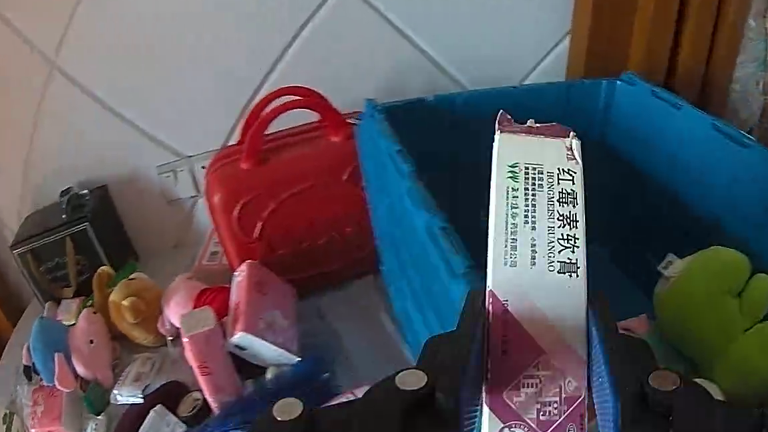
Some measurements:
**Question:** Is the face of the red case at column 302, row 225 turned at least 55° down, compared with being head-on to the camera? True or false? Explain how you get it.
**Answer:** Normal (right, down, forward): [0.33, 0.48, -0.81]
Result: False.

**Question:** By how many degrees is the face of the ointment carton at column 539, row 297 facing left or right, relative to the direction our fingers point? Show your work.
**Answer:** Normal (right, down, forward): [-0.19, -0.35, -0.92]
Fingers: [0.33, -0.31, 0.89]
Result: 10° right.

